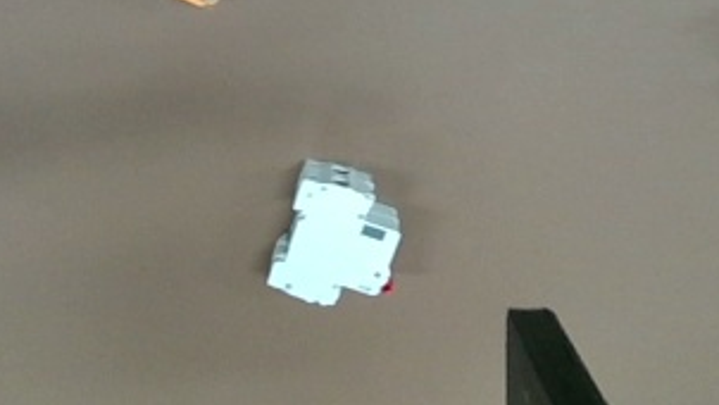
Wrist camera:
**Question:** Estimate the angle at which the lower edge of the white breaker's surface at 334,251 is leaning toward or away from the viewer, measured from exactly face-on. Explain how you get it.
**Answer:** Normal (right, down, forward): x=0.01, y=0.38, z=-0.92
Result: 25° away from the viewer

